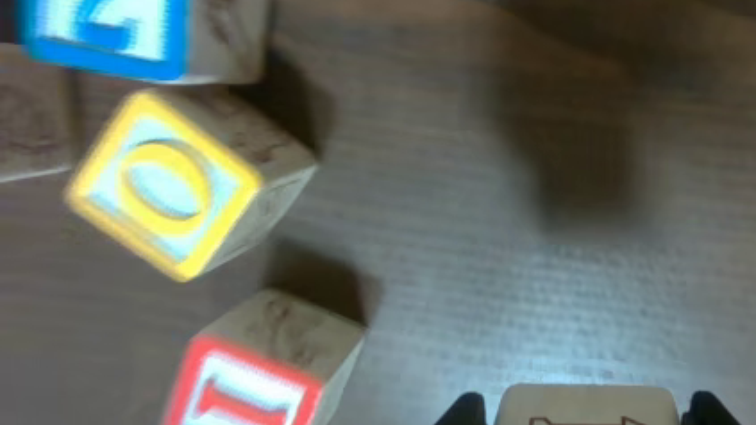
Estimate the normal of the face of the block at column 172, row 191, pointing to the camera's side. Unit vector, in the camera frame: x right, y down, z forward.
x=-0.28, y=0.22, z=-0.93
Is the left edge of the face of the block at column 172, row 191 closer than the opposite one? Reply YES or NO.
NO
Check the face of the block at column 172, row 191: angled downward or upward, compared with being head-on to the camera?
down
